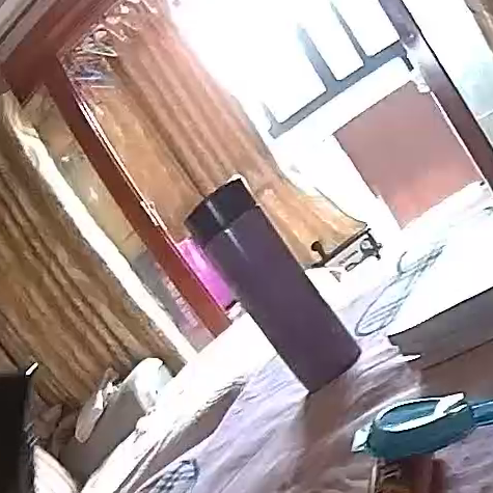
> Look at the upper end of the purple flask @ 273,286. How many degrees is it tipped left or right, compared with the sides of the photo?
36 degrees left.
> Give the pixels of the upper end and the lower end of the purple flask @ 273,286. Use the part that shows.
210,194 and 340,376
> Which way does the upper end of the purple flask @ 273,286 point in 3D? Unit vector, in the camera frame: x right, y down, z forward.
(-0.60, -0.80, 0.06)
